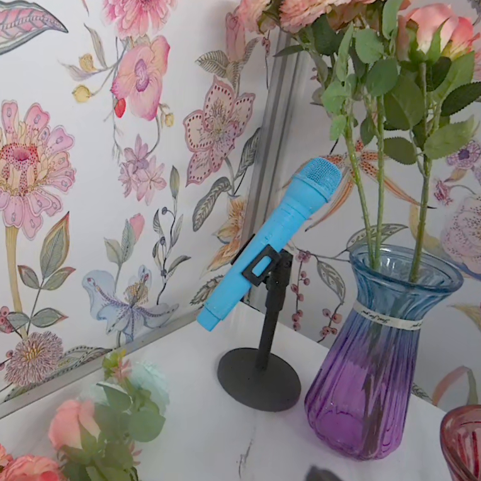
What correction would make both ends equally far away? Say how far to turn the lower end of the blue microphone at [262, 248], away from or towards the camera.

Turn it away from the camera by 3°.

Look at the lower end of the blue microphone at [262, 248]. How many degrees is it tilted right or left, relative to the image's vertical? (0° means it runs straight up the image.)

Left by 39°.

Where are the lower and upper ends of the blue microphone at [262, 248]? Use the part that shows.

[201, 324] and [331, 162]

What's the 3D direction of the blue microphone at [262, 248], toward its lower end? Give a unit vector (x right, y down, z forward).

(-0.62, 0.78, -0.03)

